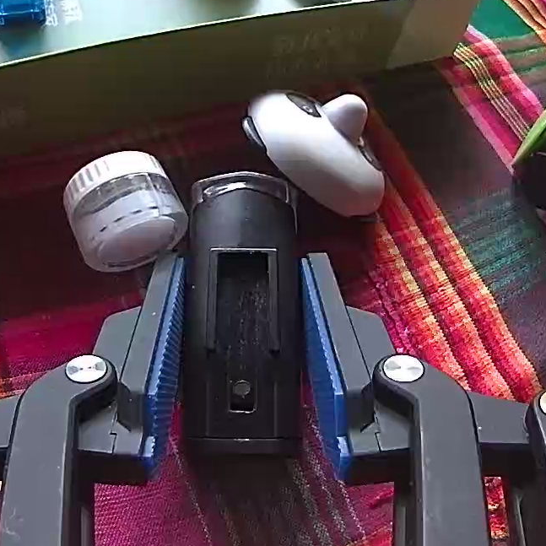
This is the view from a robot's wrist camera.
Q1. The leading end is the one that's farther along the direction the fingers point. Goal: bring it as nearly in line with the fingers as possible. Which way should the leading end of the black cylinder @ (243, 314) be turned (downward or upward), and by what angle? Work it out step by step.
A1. Ends: upper (238, 172); lower (247, 455)
Axis, lower to upper (right, down, forward): (-0.06, -0.94, 0.34)
Fingers: (-0.07, -0.51, 0.86)
Result: Turn it down by 39 deg

